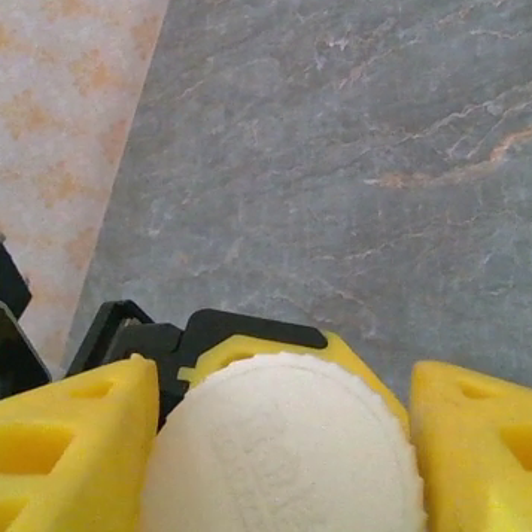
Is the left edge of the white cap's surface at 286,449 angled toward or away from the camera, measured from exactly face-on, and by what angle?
2 degrees away

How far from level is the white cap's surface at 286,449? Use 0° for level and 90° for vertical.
45 degrees

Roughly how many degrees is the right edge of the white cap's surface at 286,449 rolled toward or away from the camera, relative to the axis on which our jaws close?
2 degrees toward

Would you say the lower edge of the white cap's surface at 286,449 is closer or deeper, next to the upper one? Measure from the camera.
Closer

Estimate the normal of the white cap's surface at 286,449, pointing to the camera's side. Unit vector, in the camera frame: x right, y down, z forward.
x=-0.07, y=-0.43, z=-0.90

